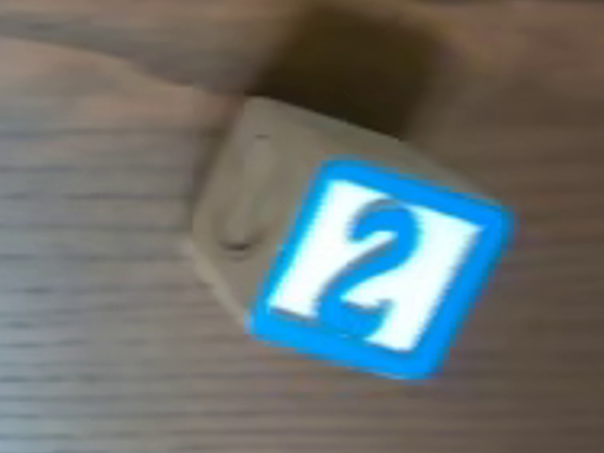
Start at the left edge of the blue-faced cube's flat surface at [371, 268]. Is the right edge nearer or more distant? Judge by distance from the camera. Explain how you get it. Normal (right, down, forward): [0.40, 0.38, -0.83]
Result: More distant
